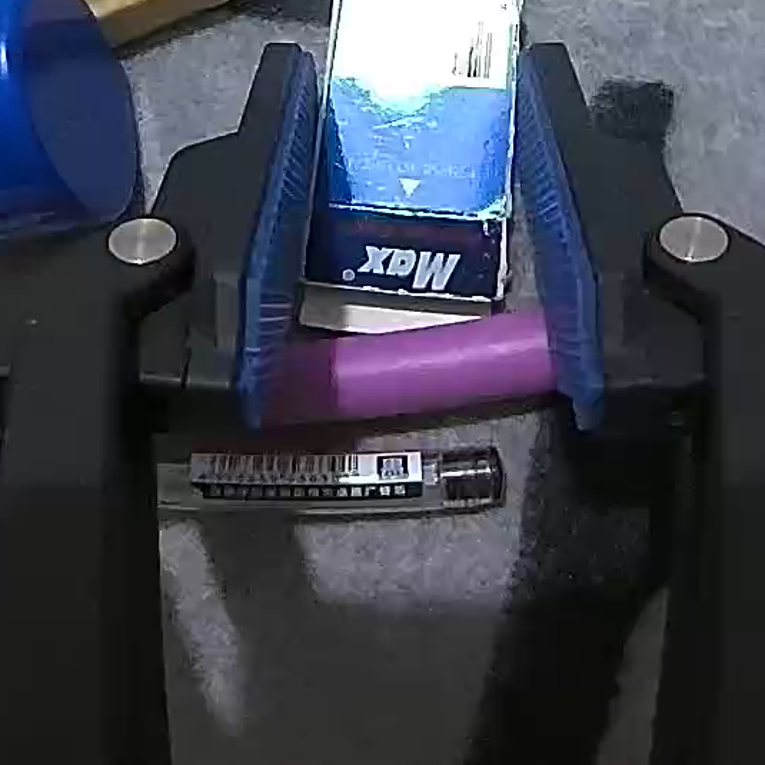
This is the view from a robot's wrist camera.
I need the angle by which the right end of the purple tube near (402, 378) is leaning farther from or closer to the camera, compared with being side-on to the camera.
6 degrees closer

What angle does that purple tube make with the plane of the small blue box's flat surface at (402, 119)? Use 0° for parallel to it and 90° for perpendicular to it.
2 degrees

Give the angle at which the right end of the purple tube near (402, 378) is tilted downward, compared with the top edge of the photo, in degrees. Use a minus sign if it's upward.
-7

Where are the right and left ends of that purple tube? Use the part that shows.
(553, 353) and (248, 393)

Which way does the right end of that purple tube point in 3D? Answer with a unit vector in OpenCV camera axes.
[0.98, -0.13, -0.12]

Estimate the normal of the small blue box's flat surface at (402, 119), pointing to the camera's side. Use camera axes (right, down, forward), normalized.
[-0.14, 0.09, -0.99]

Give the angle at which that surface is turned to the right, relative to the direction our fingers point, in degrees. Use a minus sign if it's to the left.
-10

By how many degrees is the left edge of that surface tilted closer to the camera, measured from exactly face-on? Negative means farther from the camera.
-7

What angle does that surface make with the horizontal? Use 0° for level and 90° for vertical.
5 degrees

